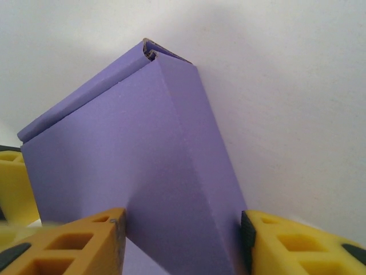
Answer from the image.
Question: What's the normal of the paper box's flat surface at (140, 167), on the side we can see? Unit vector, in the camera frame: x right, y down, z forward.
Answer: (-0.48, 0.09, -0.87)

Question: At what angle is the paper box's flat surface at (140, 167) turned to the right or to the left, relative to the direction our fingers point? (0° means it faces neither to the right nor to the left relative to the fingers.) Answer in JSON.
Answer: {"direction": "left", "degrees": 30}

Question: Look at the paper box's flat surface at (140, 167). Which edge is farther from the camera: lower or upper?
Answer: lower

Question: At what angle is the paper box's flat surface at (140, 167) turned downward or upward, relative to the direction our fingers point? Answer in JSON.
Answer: {"direction": "up", "degrees": 21}

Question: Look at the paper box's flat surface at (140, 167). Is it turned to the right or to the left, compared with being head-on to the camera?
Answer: left

